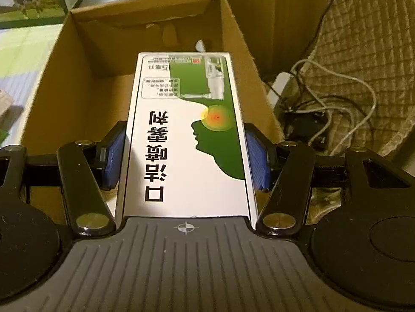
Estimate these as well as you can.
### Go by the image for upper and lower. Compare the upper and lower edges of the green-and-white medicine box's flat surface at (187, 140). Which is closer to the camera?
lower

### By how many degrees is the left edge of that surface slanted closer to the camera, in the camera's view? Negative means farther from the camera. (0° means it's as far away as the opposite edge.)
0

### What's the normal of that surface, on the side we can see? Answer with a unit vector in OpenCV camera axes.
(0.05, -0.52, -0.85)

